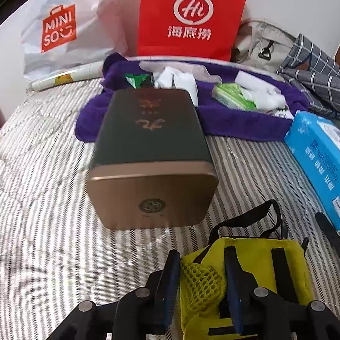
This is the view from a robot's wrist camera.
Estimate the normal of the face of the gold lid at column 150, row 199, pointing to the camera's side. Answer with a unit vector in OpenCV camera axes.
(0.09, 0.70, -0.70)

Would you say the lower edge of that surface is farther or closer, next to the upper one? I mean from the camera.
Farther

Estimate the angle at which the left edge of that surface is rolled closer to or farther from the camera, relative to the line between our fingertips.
11 deg closer to the camera

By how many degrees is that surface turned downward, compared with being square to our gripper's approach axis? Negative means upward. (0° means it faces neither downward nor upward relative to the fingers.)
42

